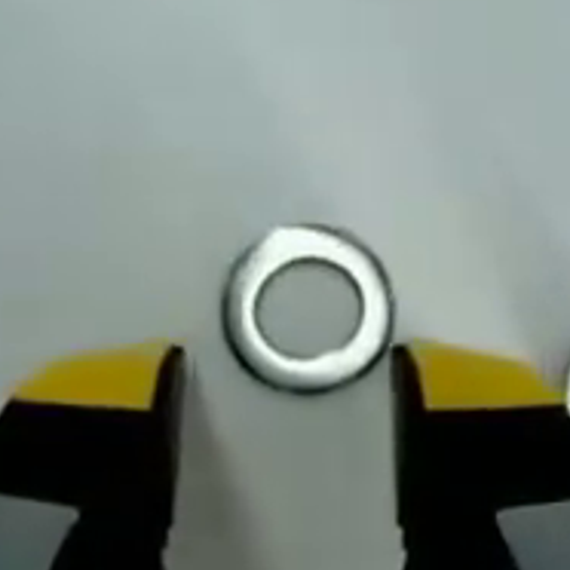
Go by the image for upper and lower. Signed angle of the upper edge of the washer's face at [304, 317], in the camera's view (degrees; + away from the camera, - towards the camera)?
7
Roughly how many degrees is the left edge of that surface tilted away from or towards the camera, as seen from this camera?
away from the camera by 1 deg
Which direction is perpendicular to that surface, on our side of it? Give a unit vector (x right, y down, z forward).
x=-0.04, y=-0.16, z=-0.99
